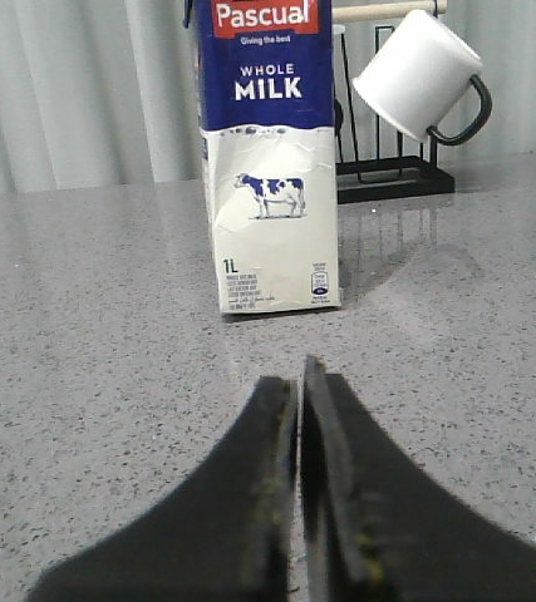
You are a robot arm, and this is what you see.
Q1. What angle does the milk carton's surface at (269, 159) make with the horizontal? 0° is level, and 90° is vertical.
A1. 88°

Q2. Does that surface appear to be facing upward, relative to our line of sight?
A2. no

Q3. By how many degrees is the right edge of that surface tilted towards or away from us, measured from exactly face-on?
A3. 0°

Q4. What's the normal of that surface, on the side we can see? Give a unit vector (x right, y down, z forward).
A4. [0.01, 0.37, -0.93]

